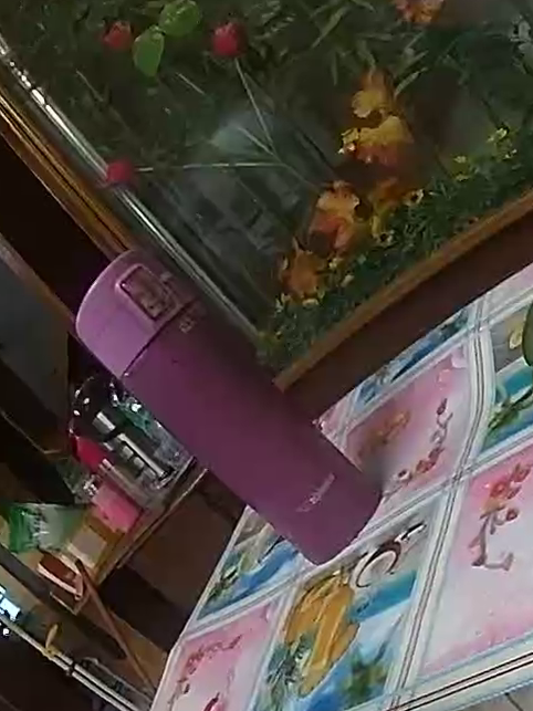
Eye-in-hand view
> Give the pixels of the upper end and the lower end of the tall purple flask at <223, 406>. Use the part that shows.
<103, 271> and <353, 538>
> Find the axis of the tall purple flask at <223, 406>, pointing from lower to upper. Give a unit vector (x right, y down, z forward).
x=-0.67, y=-0.73, z=-0.09
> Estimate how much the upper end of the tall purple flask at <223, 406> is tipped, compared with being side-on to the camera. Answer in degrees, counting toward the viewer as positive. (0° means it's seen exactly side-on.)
6
